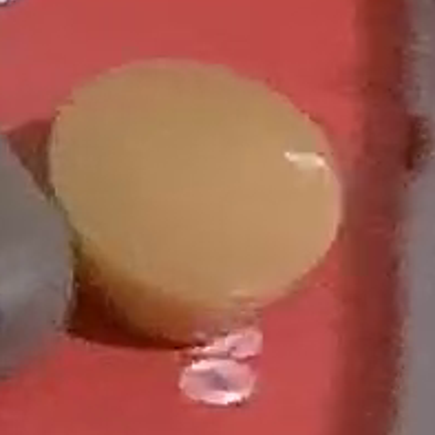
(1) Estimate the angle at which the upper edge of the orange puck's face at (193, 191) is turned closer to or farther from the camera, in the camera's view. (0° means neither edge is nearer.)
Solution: 36 degrees farther
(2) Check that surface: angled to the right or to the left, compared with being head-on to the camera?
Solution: right
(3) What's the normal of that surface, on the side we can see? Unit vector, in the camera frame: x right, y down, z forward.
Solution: [0.24, -0.56, -0.79]
